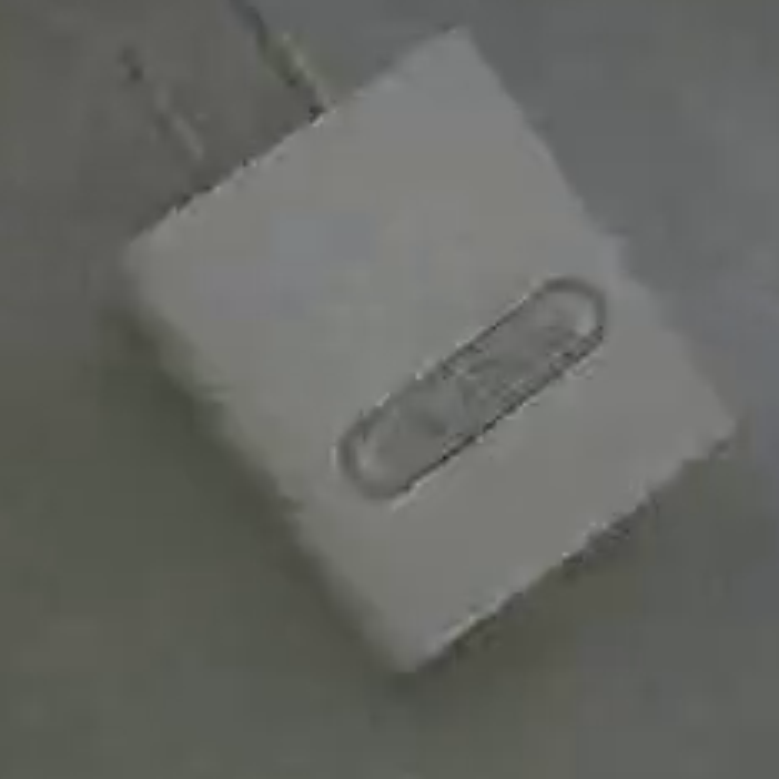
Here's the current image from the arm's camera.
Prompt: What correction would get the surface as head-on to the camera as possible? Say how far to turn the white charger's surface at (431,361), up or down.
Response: 0 degrees

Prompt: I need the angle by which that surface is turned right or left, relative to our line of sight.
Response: right by 9 degrees

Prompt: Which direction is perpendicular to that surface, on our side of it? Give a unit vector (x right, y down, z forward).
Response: (0.13, 0.01, -0.99)

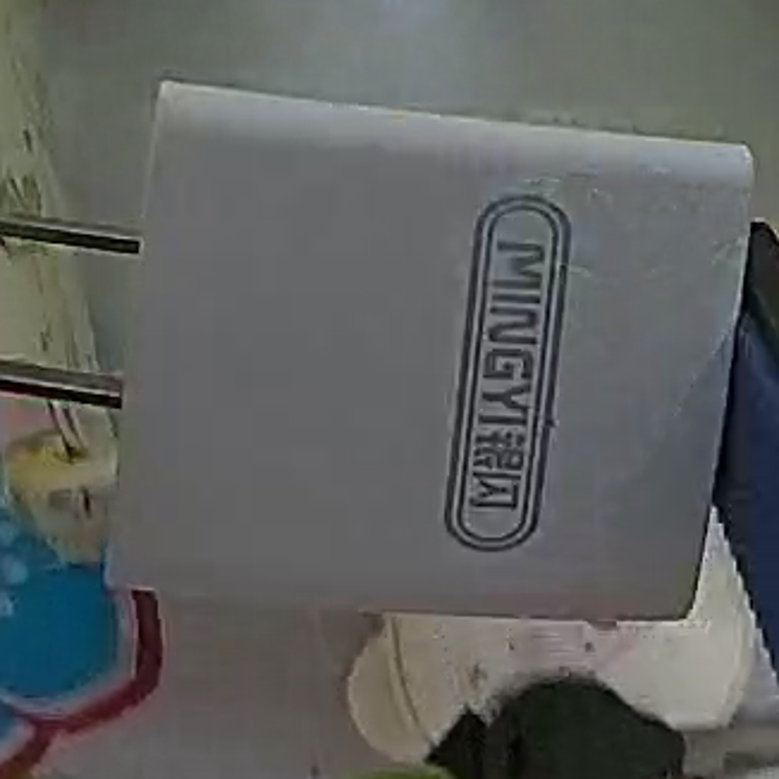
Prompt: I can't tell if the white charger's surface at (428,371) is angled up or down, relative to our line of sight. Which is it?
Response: down

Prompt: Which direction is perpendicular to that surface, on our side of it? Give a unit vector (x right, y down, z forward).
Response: (0.09, 0.21, -0.97)

